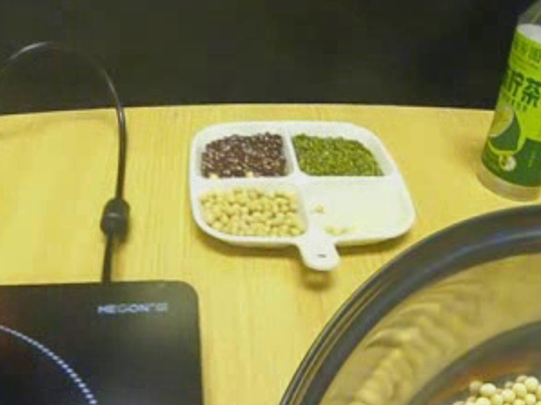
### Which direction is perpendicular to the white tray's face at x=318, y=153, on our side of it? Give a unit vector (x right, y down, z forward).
[0.04, -0.77, -0.63]

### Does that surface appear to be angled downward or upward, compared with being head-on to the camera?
up

